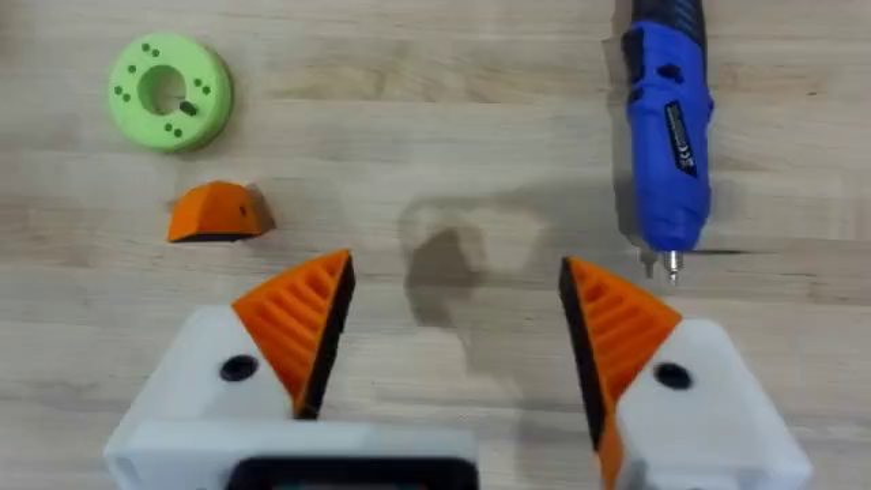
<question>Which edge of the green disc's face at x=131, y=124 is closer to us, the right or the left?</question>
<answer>The right edge</answer>
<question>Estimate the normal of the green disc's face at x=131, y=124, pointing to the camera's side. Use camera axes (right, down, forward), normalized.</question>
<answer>(-0.09, 0.02, -1.00)</answer>
